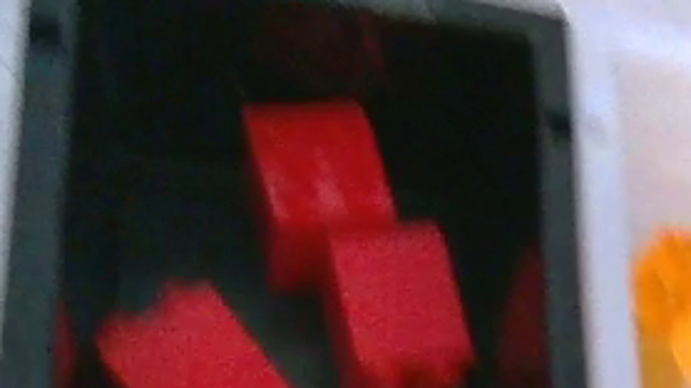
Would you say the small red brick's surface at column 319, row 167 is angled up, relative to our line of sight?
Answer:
Yes
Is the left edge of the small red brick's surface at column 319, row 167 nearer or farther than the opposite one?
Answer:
Nearer
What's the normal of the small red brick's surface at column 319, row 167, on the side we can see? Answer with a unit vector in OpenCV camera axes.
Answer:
(0.16, -0.47, -0.87)
